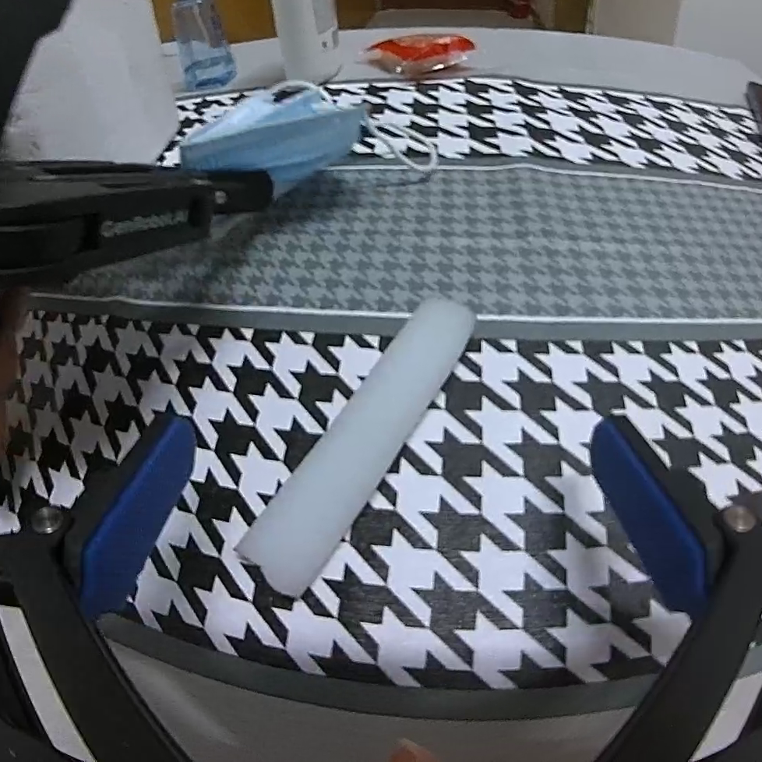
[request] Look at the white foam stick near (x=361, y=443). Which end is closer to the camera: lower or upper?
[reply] the lower end
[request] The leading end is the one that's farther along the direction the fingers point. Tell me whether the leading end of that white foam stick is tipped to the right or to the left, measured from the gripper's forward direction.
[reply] to the right
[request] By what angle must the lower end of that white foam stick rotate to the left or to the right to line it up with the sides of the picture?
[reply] turn it 34° to the right
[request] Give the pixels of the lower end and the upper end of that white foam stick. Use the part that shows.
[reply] (x=263, y=582) and (x=455, y=299)
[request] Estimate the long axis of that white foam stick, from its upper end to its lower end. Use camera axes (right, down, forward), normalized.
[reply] x=-0.51, y=0.75, z=-0.42
